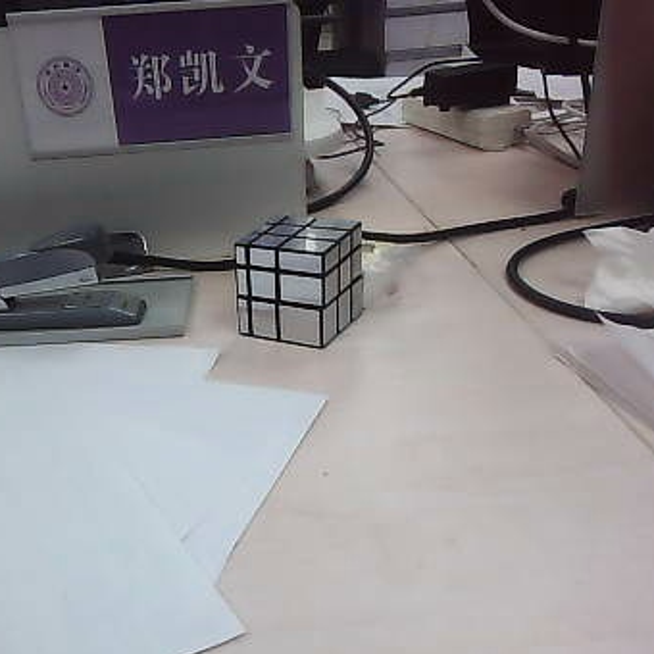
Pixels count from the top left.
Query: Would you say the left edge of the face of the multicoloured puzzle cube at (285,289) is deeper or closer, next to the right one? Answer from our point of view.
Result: Deeper.
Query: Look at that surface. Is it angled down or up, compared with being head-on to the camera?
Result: Down.
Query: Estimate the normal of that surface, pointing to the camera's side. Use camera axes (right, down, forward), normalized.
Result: x=-0.43, y=0.35, z=-0.83
